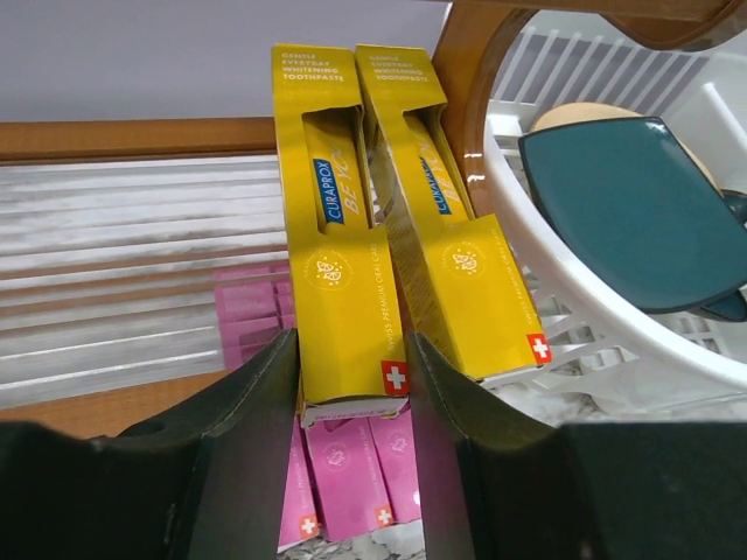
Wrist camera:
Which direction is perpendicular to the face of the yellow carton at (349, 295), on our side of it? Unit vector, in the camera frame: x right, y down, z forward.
(0.19, -0.47, -0.86)
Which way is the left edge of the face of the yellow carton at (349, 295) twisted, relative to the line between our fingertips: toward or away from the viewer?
Toward.
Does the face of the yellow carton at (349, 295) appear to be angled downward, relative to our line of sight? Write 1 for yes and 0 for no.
0
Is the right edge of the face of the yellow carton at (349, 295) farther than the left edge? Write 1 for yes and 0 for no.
1
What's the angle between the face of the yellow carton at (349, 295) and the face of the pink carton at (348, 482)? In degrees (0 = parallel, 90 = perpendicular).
1°.
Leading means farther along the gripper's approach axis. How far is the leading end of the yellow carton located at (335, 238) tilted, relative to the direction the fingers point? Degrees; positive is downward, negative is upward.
-12
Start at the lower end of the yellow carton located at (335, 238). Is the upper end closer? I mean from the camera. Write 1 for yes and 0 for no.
0
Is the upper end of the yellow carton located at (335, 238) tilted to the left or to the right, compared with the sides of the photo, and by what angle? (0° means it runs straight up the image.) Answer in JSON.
{"direction": "left", "degrees": 7}
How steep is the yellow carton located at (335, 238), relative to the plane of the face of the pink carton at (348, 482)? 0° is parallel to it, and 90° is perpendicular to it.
1°.
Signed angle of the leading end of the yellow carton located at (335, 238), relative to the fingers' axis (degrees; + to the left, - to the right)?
8
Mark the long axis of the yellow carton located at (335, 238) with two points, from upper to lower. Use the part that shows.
(311, 42) and (358, 418)
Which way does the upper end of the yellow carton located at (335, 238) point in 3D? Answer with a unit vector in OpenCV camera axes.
(-0.14, -0.87, 0.48)
